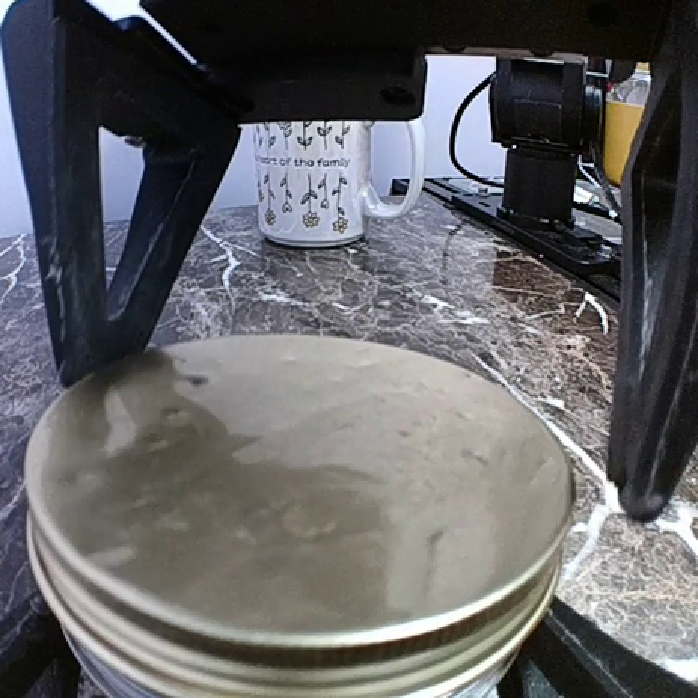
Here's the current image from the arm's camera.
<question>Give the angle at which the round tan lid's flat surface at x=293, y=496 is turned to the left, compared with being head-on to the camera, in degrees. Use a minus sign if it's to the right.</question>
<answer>-3</answer>
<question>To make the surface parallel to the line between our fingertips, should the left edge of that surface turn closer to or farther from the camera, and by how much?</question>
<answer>turn it farther from the camera by 2 degrees</answer>
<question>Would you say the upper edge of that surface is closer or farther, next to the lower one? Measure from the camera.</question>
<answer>farther</answer>
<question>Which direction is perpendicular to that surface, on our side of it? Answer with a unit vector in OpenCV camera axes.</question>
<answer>(0.09, -0.88, -0.47)</answer>
